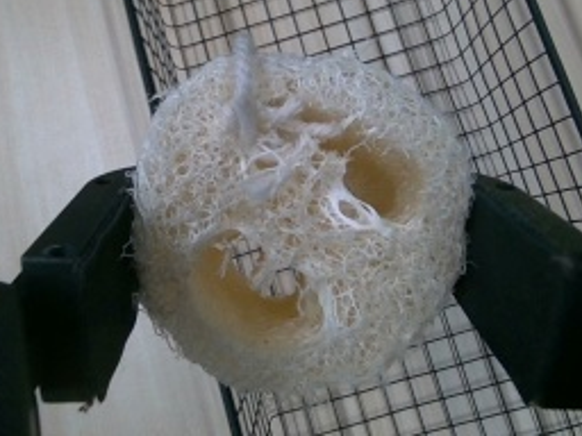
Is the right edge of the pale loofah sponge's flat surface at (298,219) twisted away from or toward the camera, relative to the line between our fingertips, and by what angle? Toward by 4°
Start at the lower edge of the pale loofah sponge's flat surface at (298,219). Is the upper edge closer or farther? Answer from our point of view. Closer
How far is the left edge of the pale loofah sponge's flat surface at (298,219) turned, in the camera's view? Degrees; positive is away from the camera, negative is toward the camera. -2
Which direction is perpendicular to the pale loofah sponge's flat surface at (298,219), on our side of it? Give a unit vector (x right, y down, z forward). [0.02, 0.17, -0.99]
